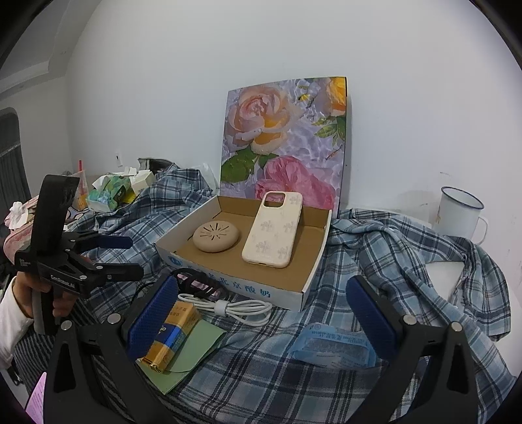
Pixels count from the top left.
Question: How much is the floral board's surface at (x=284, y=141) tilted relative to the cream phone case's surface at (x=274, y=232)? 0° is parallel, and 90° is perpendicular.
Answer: 51°

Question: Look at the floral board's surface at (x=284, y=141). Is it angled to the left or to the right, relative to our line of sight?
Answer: left

